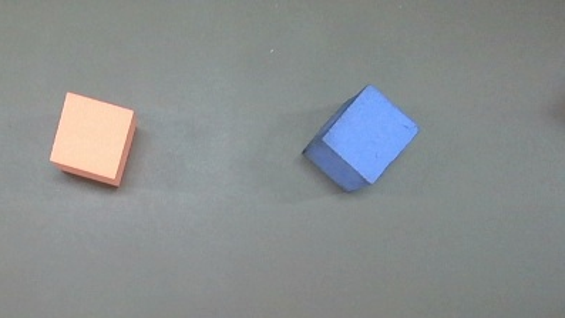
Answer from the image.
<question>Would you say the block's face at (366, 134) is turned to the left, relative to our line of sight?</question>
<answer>No</answer>
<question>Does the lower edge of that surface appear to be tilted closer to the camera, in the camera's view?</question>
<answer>Yes</answer>
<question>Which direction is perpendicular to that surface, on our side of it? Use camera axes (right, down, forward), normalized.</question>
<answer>[0.23, -0.19, -0.95]</answer>
